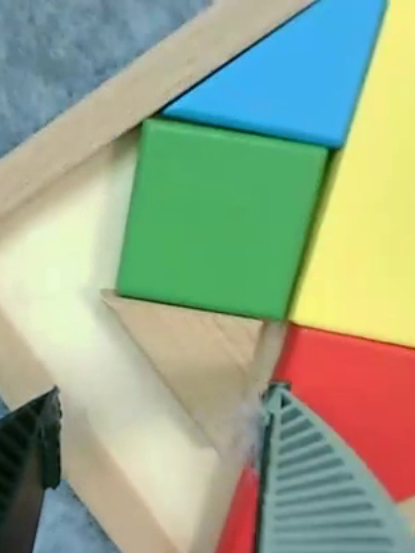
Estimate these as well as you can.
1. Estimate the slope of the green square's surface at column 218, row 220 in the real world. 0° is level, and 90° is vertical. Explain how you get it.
Normal (right, down, forward): [0.08, 0.22, -0.97]
Up: [0.08, 0.21, -0.97]
Result: 1 degree
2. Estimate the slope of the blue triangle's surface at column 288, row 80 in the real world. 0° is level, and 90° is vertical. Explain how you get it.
Normal (right, down, forward): [0.09, 0.21, -0.97]
Up: [0.08, 0.21, -0.97]
Result: 0 degrees
